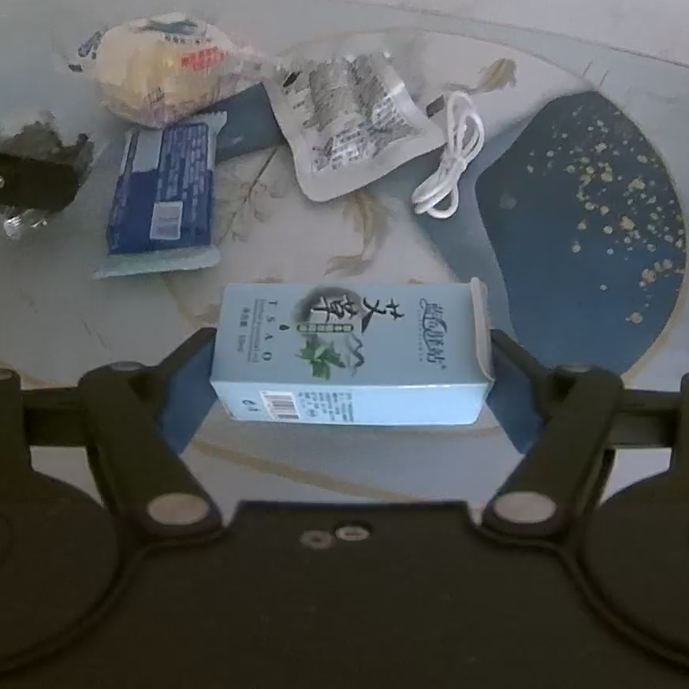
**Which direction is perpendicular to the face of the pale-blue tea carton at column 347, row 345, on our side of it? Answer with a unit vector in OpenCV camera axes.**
(-0.06, -0.47, -0.88)

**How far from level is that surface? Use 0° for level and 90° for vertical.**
3 deg

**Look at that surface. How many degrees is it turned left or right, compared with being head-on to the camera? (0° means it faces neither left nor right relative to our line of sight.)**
left by 3 deg

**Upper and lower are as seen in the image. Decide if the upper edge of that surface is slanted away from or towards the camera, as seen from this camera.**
away

